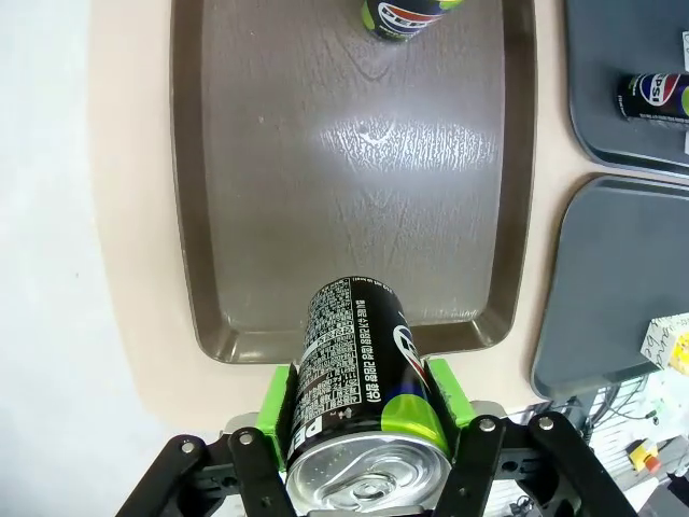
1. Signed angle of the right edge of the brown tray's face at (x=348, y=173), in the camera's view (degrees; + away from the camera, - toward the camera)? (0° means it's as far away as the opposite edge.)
6
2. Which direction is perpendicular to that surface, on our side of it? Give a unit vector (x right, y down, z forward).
(0.09, 0.33, -0.94)
